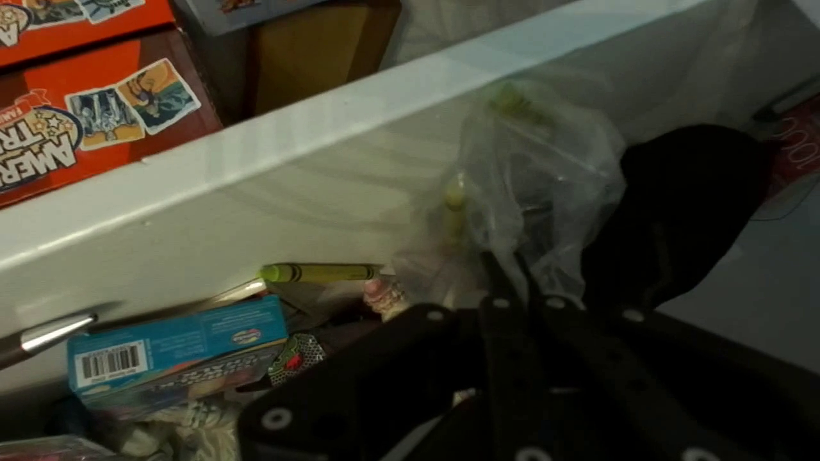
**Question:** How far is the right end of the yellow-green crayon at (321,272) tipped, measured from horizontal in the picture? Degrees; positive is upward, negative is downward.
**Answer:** 0

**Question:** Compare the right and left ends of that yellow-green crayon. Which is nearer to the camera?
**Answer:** left

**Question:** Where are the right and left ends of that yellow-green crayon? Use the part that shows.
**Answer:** (380,272) and (259,273)

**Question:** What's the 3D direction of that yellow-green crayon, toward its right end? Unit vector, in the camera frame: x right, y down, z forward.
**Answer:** (0.57, 0.07, 0.82)

